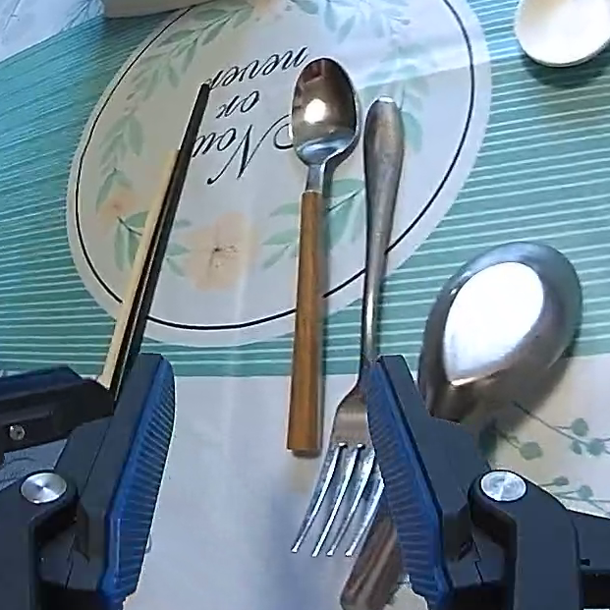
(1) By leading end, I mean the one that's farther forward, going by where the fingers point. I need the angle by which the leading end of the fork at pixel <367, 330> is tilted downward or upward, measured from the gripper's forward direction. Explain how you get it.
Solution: Ends: upper <389, 98>; lower <333, 559>
Axis, lower to upper (right, down, forward): [0.14, -0.95, 0.27]
Fingers: [-0.06, -0.38, 0.92]
Result: Up by 52 degrees
